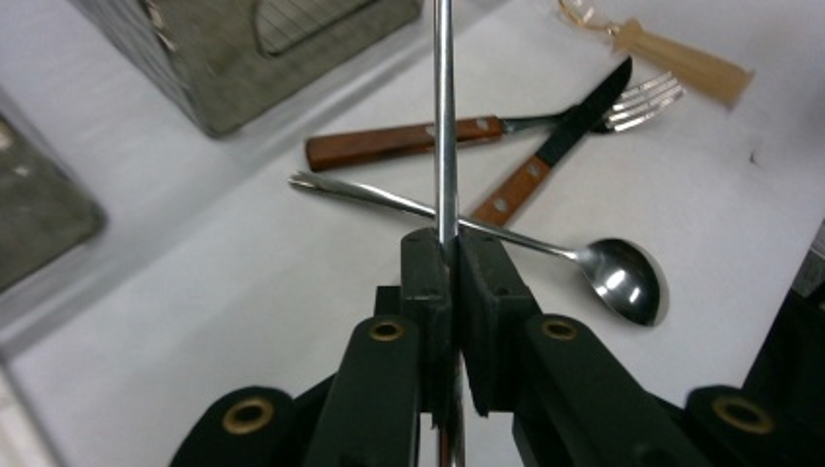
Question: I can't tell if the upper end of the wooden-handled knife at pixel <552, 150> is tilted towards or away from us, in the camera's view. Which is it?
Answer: Away

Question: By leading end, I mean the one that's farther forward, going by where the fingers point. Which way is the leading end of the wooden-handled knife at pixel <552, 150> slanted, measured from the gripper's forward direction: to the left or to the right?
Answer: Right

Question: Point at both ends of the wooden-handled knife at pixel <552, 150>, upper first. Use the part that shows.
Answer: <634, 64> and <482, 224>

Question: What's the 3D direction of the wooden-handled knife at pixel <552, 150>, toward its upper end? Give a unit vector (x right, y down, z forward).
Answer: (0.66, -0.63, 0.41)

